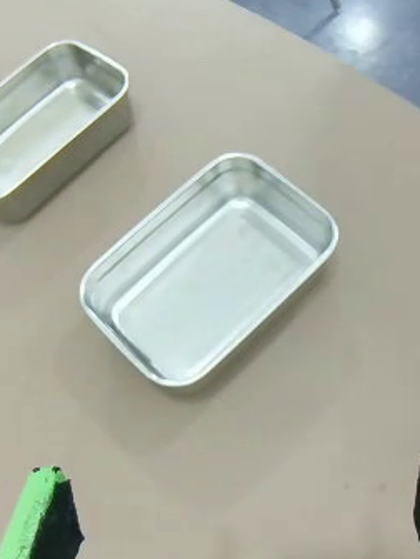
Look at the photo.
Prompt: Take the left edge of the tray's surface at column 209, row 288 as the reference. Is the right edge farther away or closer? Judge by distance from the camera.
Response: closer

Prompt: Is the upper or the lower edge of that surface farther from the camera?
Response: the upper edge

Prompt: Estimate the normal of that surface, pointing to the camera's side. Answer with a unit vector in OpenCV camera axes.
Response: (-0.13, -0.43, -0.89)

